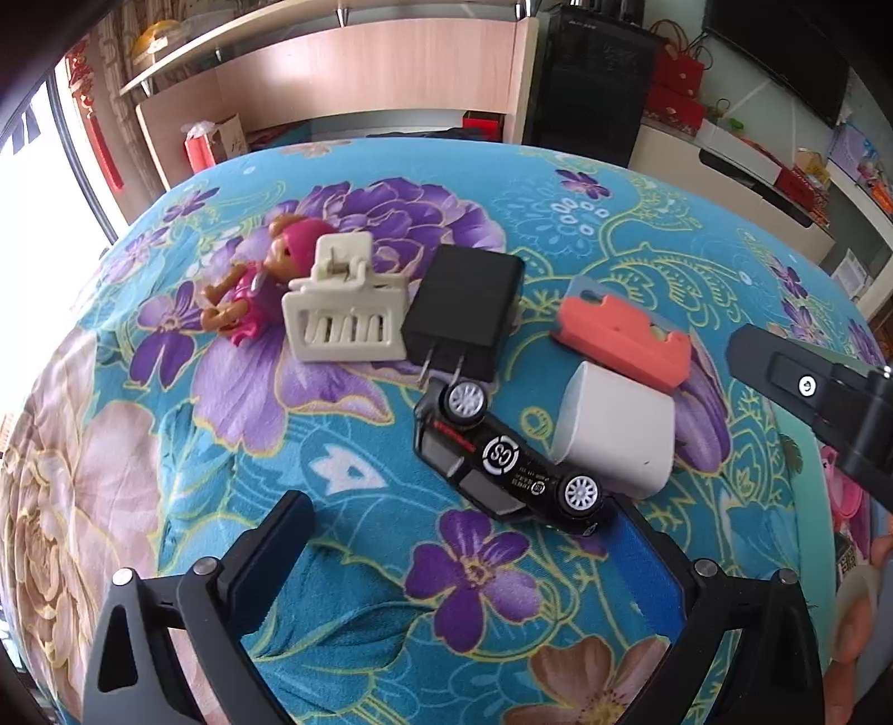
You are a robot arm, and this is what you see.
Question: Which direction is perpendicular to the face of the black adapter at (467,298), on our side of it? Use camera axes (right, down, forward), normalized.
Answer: [-0.08, -0.50, -0.86]

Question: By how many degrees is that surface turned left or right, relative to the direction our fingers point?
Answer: Left by 6°

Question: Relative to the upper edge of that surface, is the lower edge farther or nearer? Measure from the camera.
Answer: Nearer

